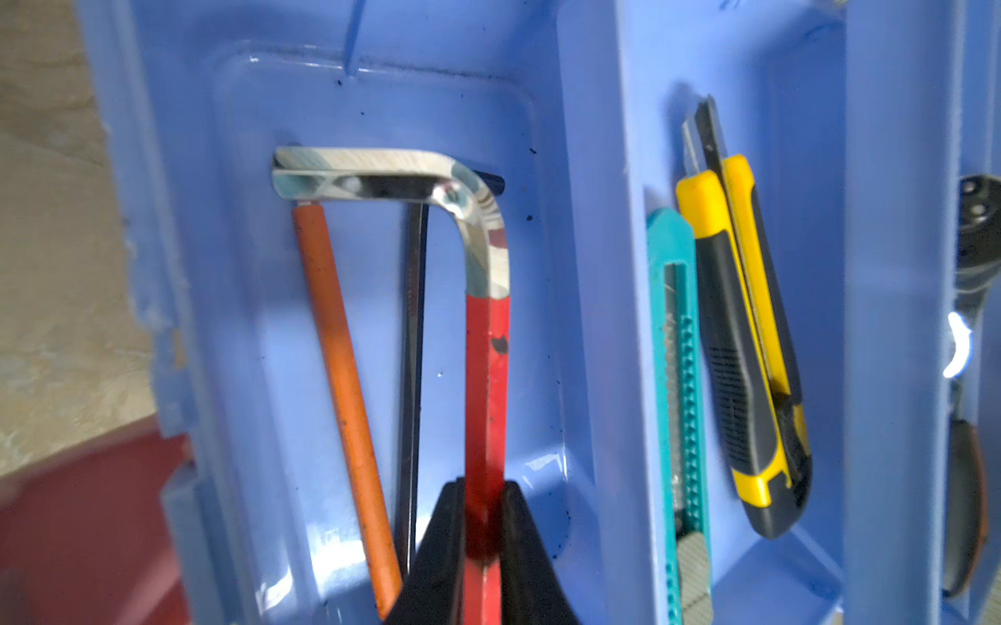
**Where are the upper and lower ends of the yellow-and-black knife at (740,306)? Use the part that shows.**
(698,101) and (789,541)

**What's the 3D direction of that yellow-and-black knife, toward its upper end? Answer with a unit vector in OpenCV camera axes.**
x=-0.33, y=-0.92, z=-0.22

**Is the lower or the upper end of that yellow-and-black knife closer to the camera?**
upper

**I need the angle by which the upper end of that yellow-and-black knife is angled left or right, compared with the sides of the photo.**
12° left

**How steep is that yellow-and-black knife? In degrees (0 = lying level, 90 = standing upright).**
3°

